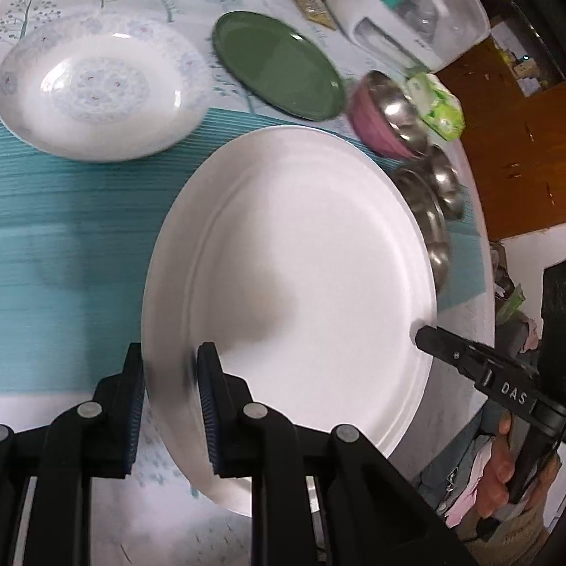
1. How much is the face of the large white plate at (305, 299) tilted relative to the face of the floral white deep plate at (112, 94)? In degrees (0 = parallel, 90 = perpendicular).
8°
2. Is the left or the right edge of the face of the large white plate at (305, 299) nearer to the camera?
left
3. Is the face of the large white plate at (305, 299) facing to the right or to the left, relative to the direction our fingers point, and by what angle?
14° right
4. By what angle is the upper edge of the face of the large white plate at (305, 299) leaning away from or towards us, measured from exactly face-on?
5° towards
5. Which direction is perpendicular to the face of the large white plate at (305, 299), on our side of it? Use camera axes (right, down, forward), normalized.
x=0.59, y=0.02, z=-0.81
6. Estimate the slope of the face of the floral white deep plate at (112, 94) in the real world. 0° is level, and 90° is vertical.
1°
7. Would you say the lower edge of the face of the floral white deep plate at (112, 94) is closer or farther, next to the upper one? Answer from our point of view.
closer
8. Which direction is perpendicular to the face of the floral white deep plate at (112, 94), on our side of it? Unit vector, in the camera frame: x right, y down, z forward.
x=0.58, y=-0.13, z=-0.81
